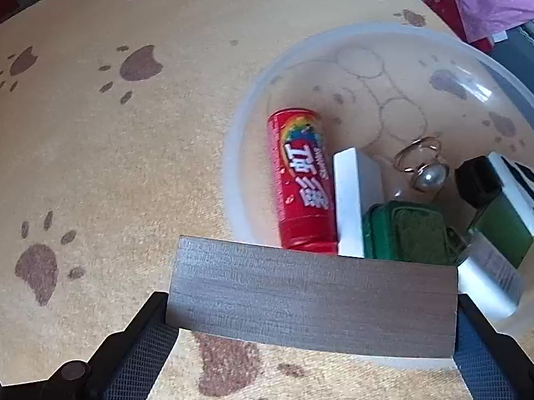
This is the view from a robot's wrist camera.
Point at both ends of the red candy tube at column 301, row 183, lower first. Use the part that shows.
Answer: column 313, row 257 and column 290, row 108
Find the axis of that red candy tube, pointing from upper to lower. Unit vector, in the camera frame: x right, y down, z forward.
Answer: x=0.10, y=0.92, z=-0.37
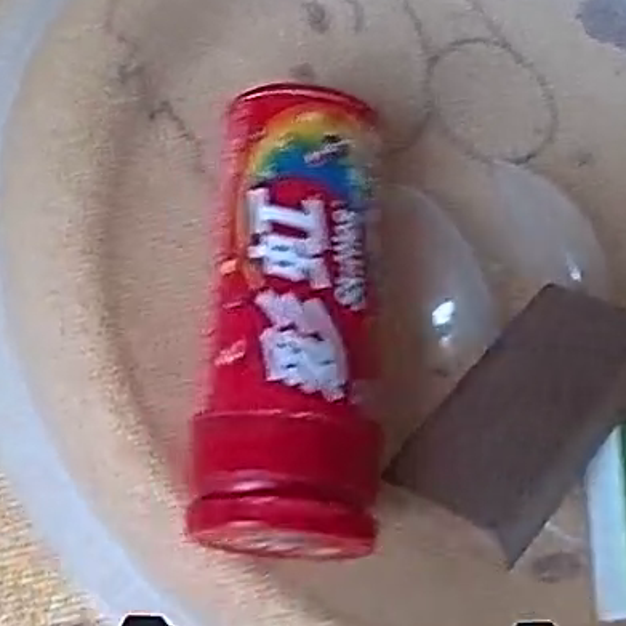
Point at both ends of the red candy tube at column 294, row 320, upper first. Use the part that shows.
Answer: column 309, row 81 and column 280, row 559
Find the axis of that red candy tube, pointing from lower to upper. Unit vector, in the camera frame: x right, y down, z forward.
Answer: x=0.05, y=-0.93, z=0.36
